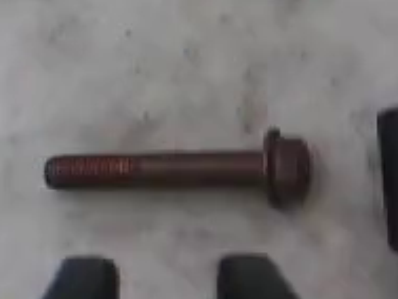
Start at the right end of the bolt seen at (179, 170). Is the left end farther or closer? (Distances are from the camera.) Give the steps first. Ends: left (45, 175); right (313, 165)
Axis, right to left (right, down, forward): (-0.96, 0.04, 0.27)
Result: Farther.
